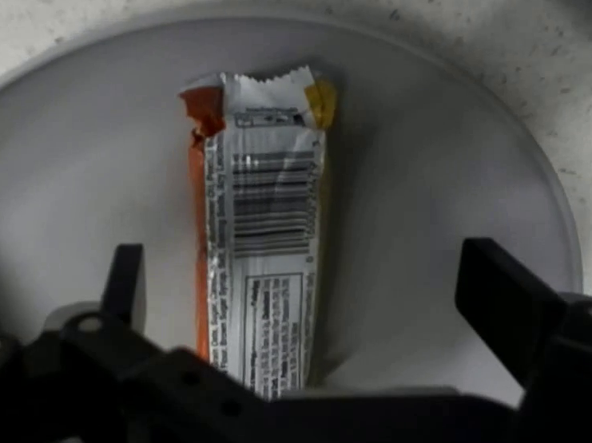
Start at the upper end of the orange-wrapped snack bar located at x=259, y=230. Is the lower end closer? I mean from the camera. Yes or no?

No

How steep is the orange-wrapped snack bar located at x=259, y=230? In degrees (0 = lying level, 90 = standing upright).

2°

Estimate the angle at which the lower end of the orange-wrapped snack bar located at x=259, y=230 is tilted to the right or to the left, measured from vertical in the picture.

Left by 3°

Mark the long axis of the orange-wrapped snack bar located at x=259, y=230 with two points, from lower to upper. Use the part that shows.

x=250, y=397 and x=267, y=68

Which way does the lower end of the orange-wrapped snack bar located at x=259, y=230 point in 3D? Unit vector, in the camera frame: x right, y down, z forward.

(-0.07, 0.92, 0.38)

